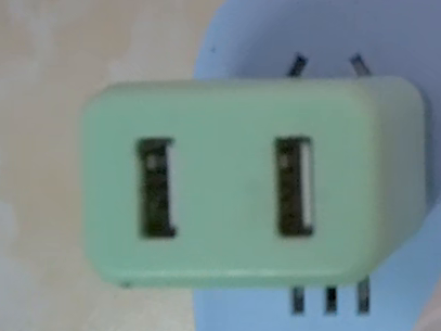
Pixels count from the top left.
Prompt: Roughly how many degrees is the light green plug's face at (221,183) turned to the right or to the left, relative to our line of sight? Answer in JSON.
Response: {"direction": "left", "degrees": 25}

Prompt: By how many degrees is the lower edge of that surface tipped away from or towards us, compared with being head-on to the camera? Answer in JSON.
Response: {"direction": "away", "degrees": 7}

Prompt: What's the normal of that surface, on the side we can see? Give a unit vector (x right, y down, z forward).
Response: (-0.41, 0.10, -0.91)

